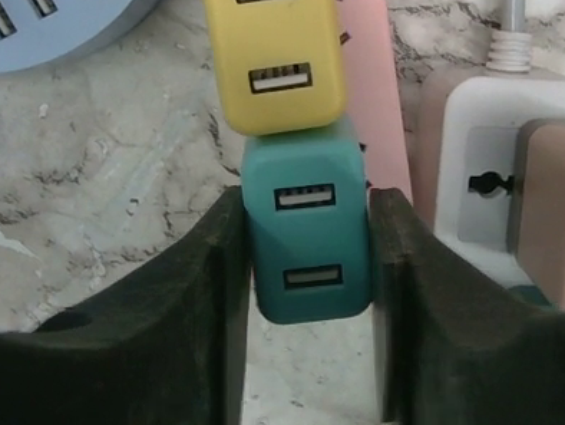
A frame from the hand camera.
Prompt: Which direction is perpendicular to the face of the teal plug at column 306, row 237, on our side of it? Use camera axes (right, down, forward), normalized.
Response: x=-0.03, y=0.33, z=-0.95

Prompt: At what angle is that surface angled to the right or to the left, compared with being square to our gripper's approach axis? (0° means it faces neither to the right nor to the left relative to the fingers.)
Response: 4° right

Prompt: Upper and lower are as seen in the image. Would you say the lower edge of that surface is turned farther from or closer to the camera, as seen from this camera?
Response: farther

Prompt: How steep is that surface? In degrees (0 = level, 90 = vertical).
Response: 2°

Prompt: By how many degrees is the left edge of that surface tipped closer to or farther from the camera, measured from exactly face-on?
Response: 0°

